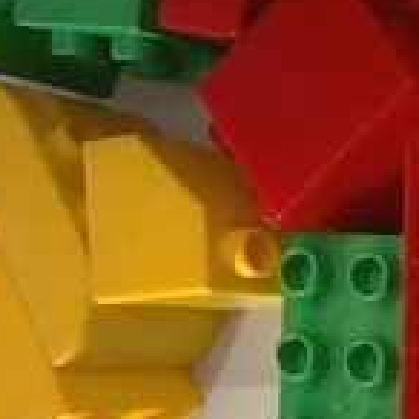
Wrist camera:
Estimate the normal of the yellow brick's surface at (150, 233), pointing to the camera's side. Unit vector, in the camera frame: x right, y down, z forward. (-0.72, -0.11, -0.69)
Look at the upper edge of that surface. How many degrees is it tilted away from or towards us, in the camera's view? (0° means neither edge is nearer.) Away by 7 deg.
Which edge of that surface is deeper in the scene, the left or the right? Left.
